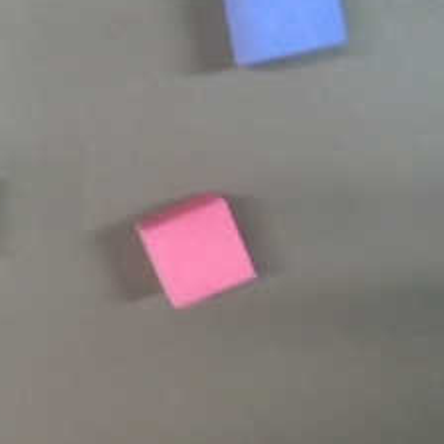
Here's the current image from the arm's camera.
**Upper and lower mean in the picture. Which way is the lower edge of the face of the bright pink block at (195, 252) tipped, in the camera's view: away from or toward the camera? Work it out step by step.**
Normal (right, down, forward): (0.20, 0.12, -0.97)
Result: away

